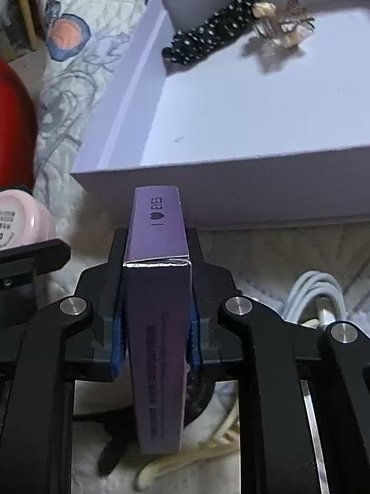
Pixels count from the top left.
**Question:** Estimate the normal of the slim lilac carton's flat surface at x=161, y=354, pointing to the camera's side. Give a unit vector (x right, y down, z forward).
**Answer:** [0.08, 0.52, -0.85]

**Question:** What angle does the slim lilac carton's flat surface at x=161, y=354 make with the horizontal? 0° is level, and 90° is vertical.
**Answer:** 55 degrees.

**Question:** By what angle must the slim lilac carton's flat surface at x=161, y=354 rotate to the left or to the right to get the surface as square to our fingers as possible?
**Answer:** 0 degrees.

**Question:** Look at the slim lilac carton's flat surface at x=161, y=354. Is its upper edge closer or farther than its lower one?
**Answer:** Closer.

